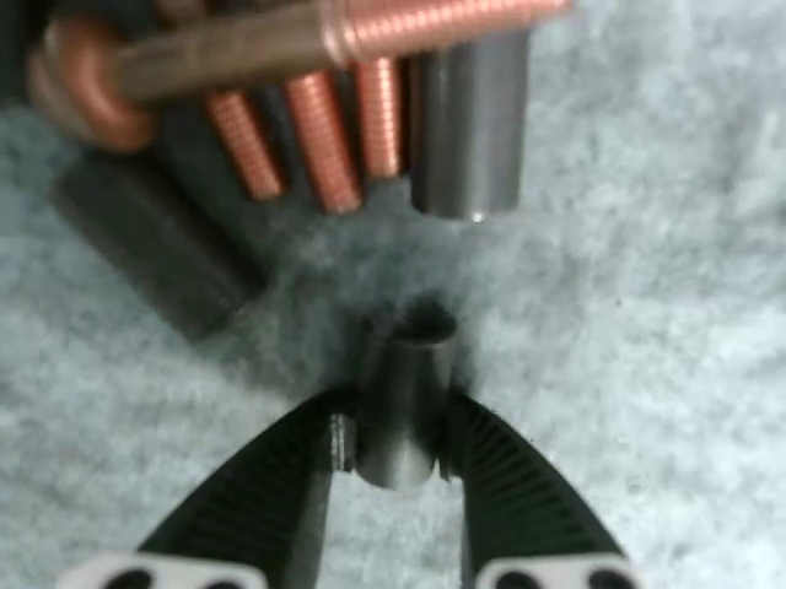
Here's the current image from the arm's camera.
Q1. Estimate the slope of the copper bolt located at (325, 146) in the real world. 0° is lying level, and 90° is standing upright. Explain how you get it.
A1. Ends: upper (303, 75); lower (346, 212)
Axis, lower to upper (right, down, forward): (-0.25, -0.86, -0.45)
Up: (-0.06, 0.46, -0.89)
Result: 1 deg

